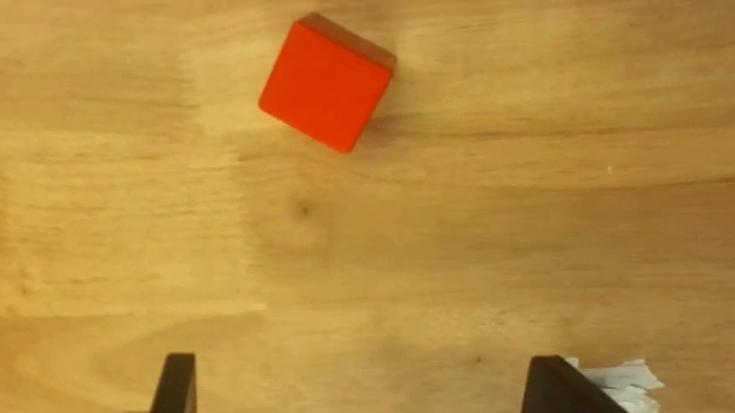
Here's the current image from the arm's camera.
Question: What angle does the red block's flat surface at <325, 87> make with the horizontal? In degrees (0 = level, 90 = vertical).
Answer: 1°

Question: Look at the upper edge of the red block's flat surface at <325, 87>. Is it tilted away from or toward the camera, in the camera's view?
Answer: Toward

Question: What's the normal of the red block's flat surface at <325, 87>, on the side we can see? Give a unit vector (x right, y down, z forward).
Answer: x=-0.08, y=0.34, z=-0.94

